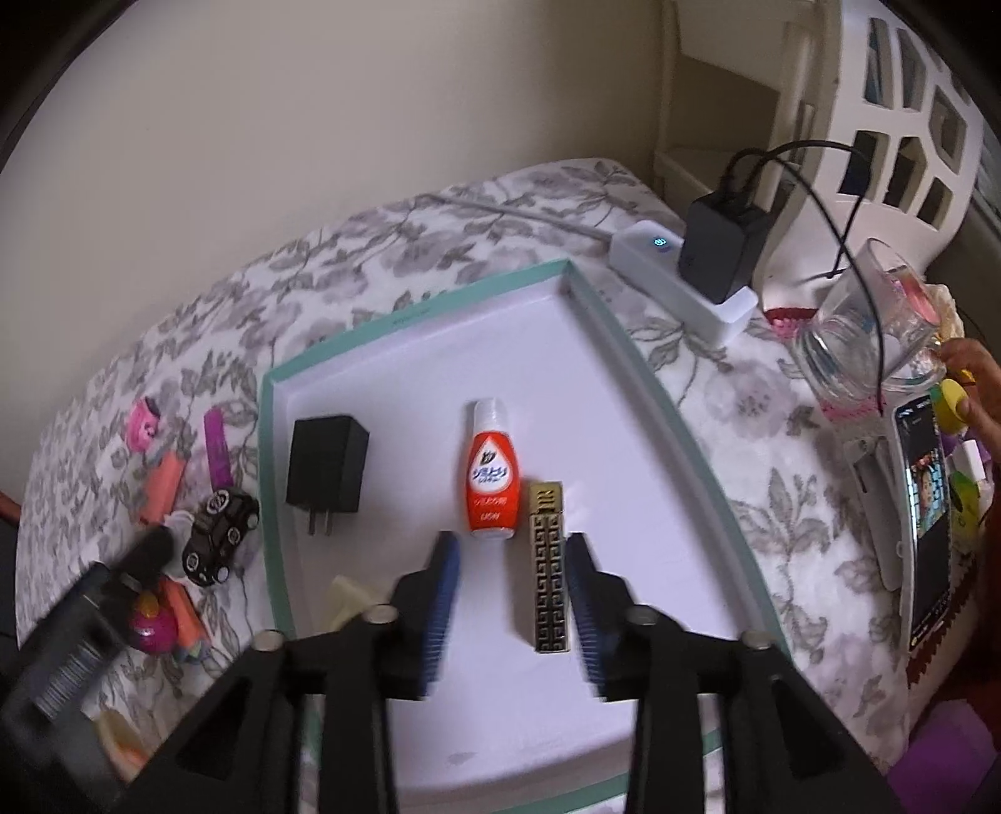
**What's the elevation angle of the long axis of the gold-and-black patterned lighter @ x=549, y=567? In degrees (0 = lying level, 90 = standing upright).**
0°

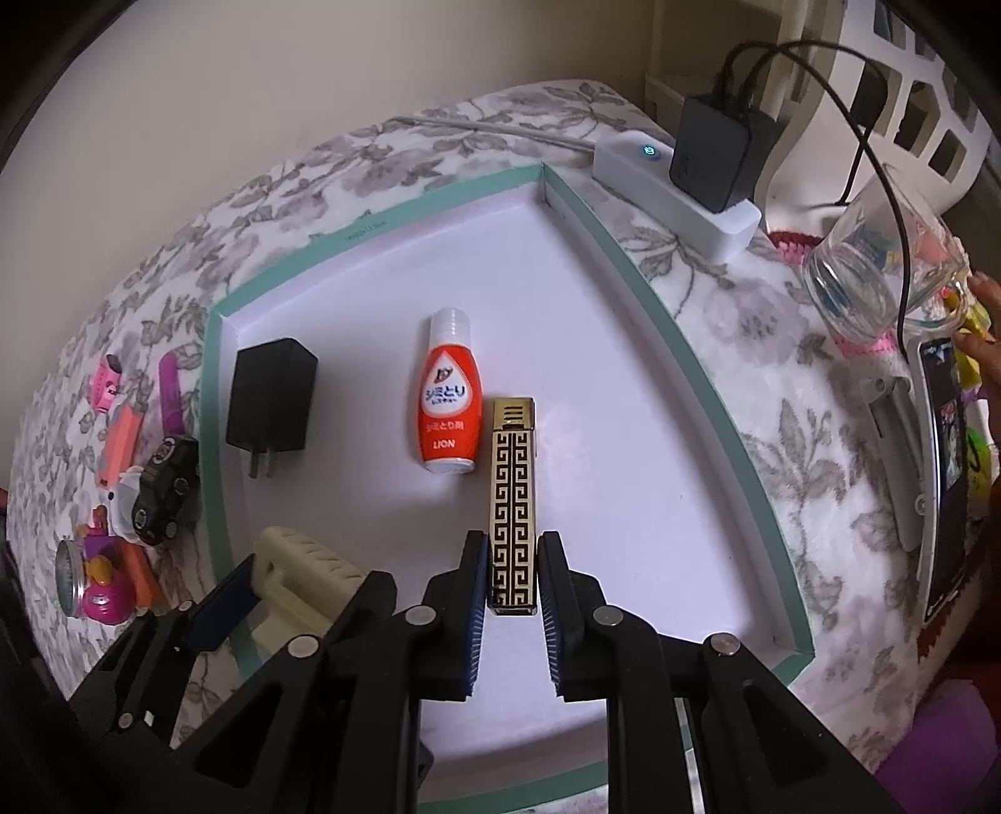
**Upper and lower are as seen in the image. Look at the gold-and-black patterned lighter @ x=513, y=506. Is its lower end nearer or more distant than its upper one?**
nearer

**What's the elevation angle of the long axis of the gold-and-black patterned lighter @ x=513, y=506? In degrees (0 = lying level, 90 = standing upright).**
2°

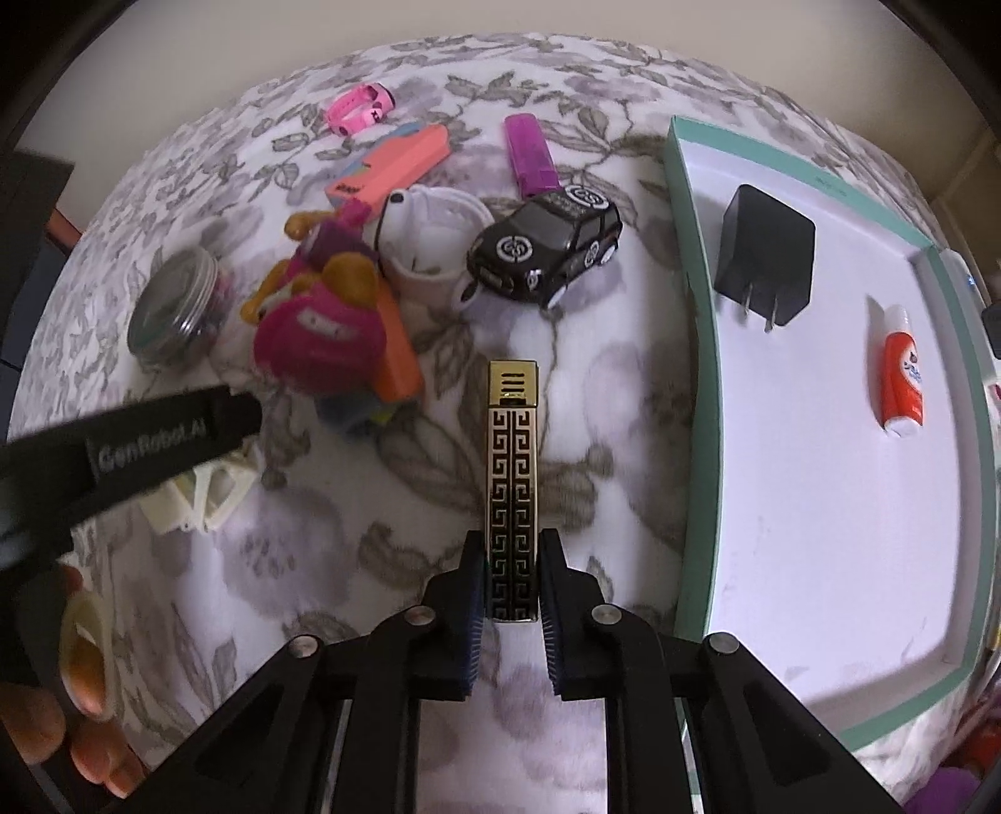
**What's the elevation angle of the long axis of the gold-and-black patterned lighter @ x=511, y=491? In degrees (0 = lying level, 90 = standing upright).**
5°

